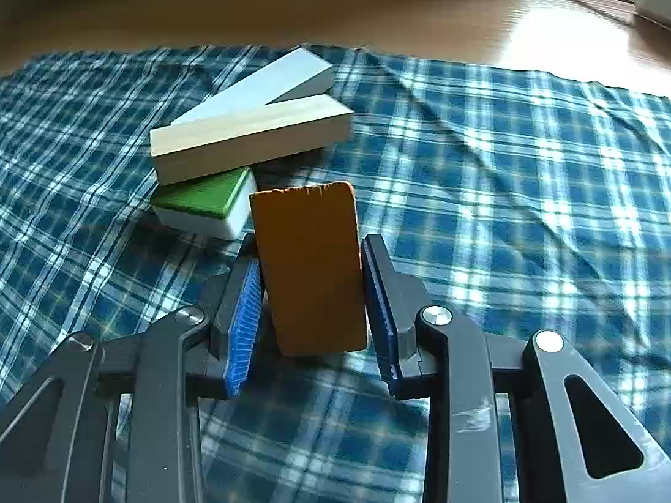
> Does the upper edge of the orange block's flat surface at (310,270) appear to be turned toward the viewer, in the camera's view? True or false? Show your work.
Normal (right, down, forward): [0.04, 0.35, -0.94]
Result: True.
